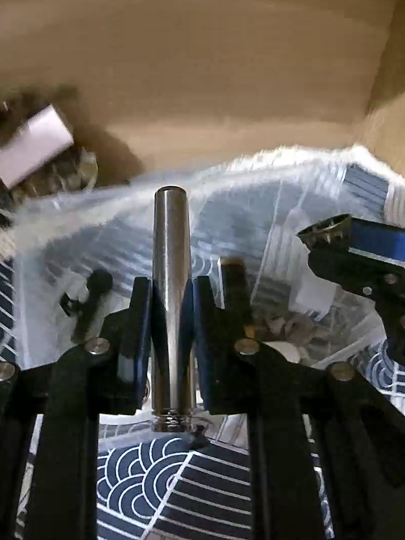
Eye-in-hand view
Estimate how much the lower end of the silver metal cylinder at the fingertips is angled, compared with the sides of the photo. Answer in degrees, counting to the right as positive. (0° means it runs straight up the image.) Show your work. Ends: lower [172, 431]; upper [172, 186]
Result: 0
